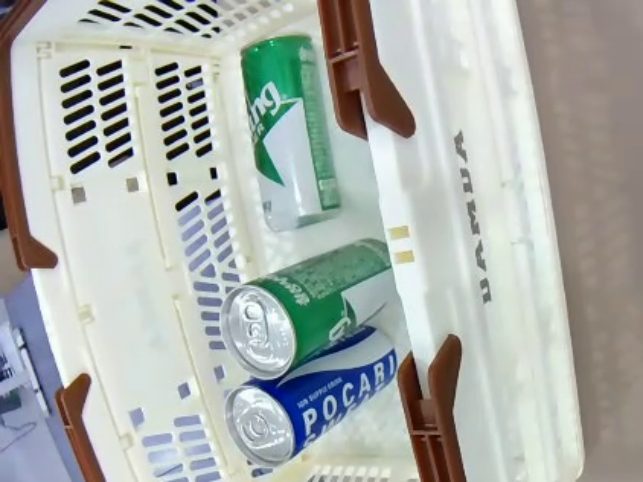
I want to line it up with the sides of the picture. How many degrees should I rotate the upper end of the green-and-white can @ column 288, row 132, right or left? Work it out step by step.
Ends: upper column 277, row 37; lower column 302, row 226
Result: turn it 7° right
